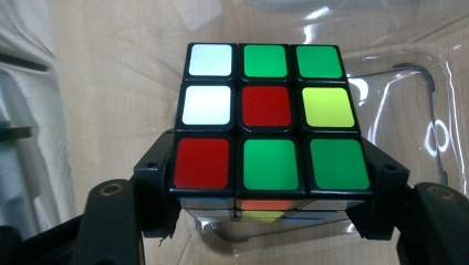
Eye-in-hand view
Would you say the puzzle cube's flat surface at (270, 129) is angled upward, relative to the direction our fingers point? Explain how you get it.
Normal (right, down, forward): [-0.01, -0.46, -0.89]
Fingers: [-0.01, -0.31, 0.95]
Result: Yes
